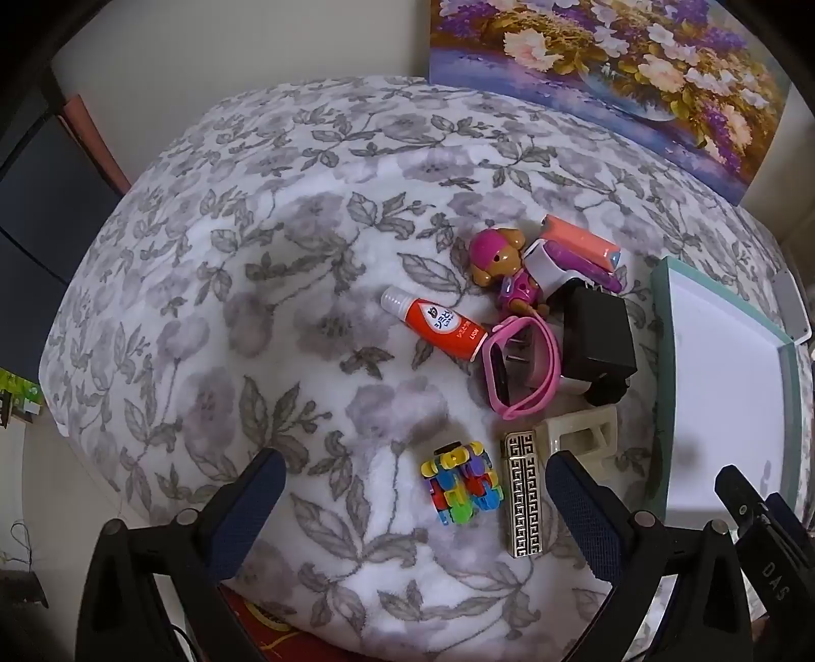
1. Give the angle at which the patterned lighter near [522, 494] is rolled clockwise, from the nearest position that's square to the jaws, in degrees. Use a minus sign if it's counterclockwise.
-4
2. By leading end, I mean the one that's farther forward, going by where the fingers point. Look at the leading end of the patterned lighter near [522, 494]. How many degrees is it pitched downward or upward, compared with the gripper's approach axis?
Up by 57 degrees.
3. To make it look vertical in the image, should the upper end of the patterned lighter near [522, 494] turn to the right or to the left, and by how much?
Turn it right by 3 degrees.
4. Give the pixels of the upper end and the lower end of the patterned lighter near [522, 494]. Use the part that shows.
[518, 432] and [524, 557]
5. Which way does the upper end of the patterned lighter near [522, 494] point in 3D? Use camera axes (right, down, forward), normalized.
[-0.05, -0.92, 0.39]
